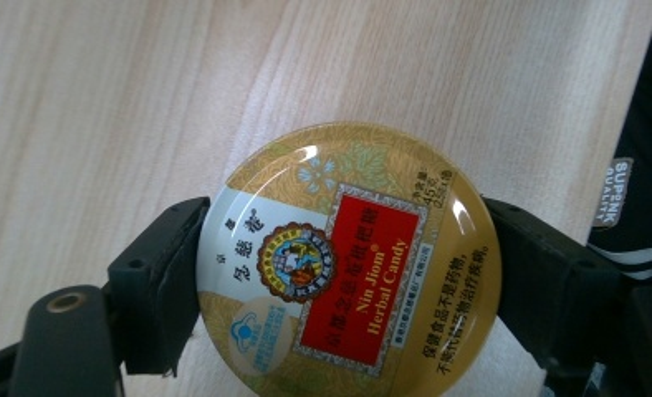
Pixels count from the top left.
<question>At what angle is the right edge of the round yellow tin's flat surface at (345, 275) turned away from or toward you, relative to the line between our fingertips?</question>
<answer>3 deg toward.</answer>
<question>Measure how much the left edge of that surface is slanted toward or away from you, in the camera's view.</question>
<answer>4 deg toward.</answer>
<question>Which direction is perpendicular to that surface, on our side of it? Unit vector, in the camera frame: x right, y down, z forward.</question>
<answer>[0.02, 0.03, -1.00]</answer>
